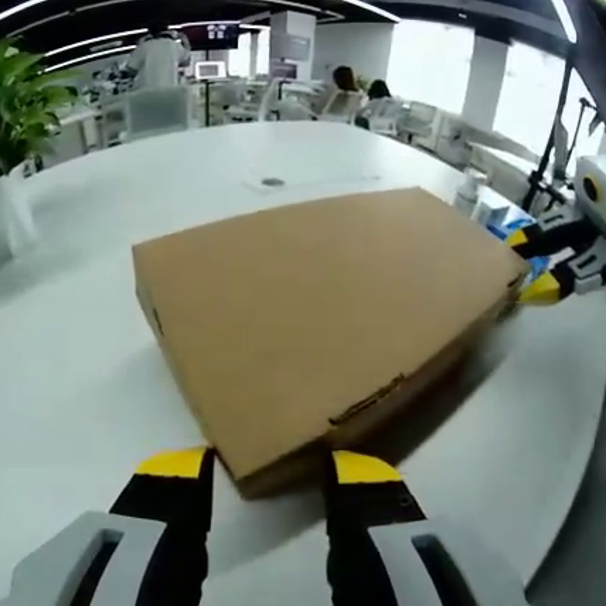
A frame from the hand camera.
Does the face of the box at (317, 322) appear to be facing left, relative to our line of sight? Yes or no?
No
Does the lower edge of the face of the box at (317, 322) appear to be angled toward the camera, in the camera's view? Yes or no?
Yes
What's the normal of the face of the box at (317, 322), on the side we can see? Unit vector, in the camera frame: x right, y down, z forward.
x=0.13, y=-0.70, z=-0.70
